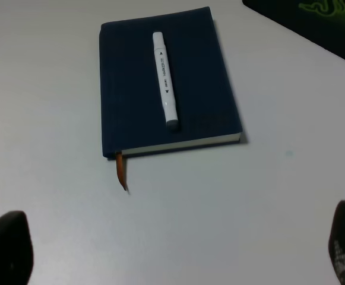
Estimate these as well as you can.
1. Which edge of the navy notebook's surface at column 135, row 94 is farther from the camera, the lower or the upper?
Upper.
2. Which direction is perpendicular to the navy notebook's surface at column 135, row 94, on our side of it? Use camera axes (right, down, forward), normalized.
[-0.05, -0.54, -0.84]
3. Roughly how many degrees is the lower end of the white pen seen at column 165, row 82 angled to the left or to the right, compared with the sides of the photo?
9° right.
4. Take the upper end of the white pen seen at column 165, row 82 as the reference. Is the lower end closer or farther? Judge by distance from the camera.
Closer.
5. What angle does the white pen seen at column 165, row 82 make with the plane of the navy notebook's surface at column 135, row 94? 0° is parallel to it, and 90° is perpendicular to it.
1°.
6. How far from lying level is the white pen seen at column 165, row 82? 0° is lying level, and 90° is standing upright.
1°.
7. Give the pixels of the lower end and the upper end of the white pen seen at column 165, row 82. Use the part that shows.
column 173, row 130 and column 157, row 31
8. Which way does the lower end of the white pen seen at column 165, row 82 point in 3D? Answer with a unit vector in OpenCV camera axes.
[0.13, 0.82, -0.56]
